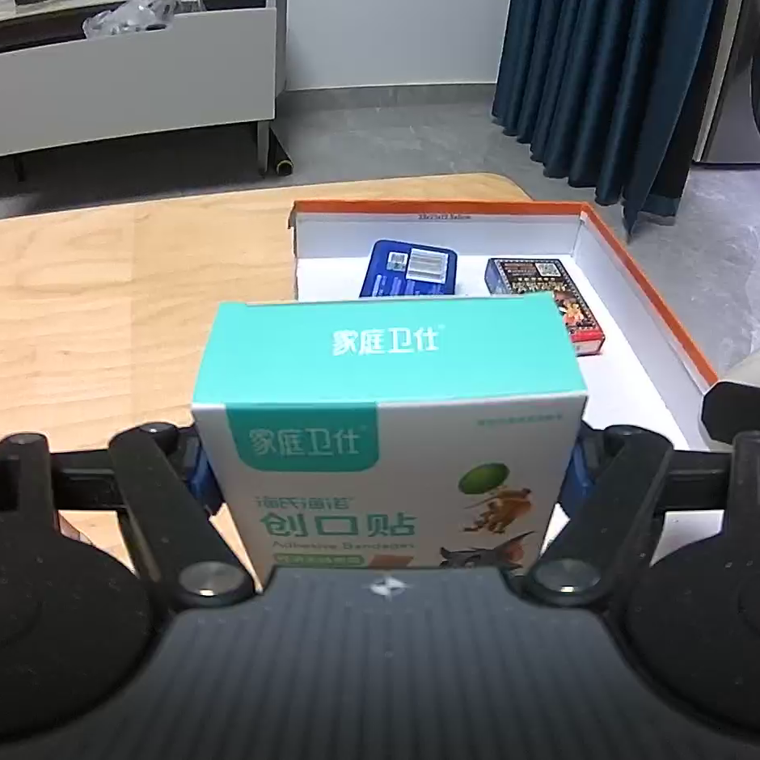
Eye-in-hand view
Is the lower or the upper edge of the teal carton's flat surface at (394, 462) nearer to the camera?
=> upper
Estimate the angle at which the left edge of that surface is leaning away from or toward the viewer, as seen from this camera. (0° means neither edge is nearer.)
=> 3° toward
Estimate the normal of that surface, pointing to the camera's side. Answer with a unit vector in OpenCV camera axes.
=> (0.02, 0.68, -0.74)
